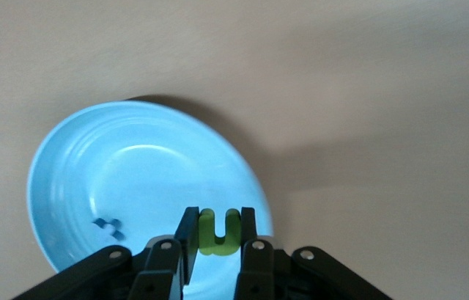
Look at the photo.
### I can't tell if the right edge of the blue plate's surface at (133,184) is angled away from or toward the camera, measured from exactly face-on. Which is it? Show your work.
Normal (right, down, forward): (-0.16, 0.33, -0.93)
Result: toward the camera

